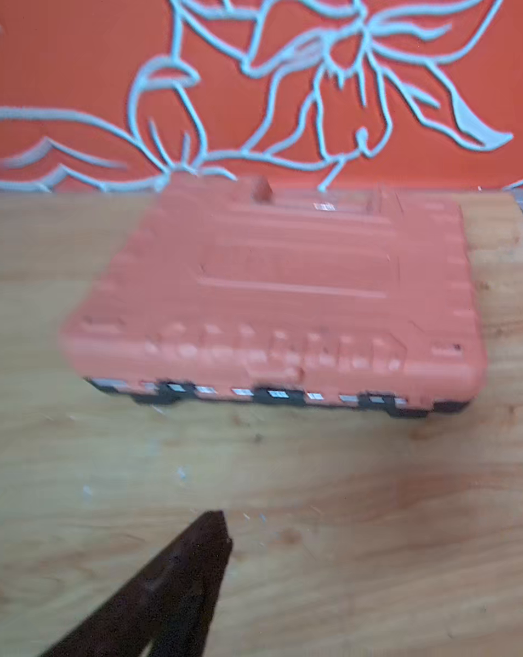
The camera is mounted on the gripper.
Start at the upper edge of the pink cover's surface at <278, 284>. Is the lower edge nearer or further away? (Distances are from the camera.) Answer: Nearer.
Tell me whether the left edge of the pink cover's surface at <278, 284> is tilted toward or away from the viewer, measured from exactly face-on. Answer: Away.
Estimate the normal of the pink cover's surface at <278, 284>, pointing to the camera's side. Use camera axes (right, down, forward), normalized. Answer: x=-0.19, y=-0.64, z=-0.75
